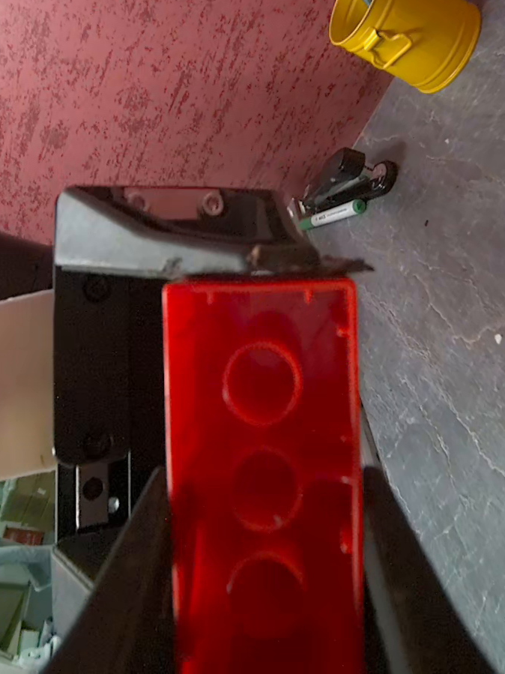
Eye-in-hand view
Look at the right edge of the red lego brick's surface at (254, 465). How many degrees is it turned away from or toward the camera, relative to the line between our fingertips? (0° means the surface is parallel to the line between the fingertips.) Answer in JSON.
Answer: {"direction": "toward", "degrees": 1}
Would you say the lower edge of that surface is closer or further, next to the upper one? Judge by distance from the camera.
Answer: further
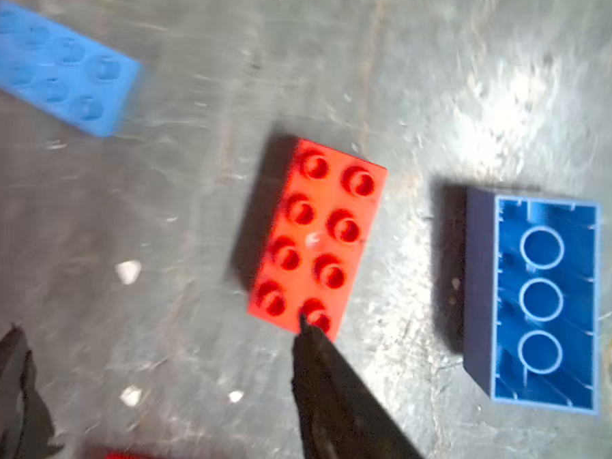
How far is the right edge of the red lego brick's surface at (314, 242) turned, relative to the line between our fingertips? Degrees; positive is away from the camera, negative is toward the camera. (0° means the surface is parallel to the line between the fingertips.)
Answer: -10
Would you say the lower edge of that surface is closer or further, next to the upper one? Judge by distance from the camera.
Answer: further
